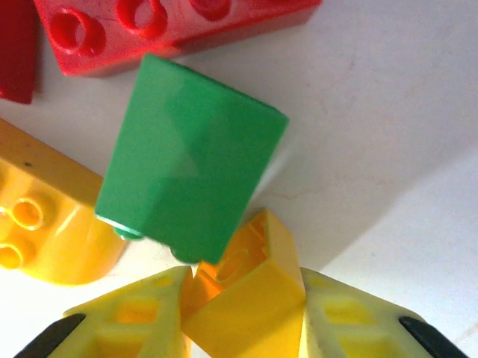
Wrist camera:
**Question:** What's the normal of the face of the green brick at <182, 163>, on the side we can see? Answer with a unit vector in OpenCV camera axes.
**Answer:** (-0.04, 0.26, -0.97)

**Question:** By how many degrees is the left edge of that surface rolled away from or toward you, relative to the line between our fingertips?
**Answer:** 2 deg away from me

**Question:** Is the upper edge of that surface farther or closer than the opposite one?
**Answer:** Closer

